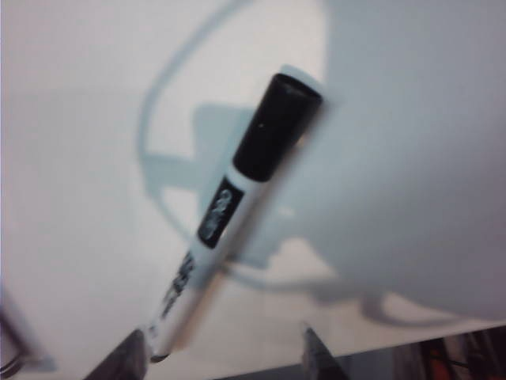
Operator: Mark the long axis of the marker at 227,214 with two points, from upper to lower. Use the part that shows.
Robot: 299,80 and 148,360
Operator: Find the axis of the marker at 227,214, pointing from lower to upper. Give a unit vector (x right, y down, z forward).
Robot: [0.42, -0.75, -0.51]
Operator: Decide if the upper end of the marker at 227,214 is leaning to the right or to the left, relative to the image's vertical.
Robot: To the right
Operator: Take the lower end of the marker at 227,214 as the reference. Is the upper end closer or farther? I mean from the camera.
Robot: Closer
